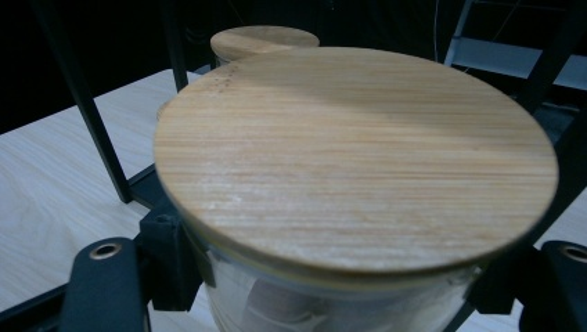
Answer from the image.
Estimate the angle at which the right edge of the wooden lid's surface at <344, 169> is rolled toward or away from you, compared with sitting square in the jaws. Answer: 0 degrees
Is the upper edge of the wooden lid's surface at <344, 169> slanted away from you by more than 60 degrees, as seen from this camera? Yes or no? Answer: no
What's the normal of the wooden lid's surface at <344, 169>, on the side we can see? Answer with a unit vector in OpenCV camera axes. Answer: (0.01, -0.73, -0.69)
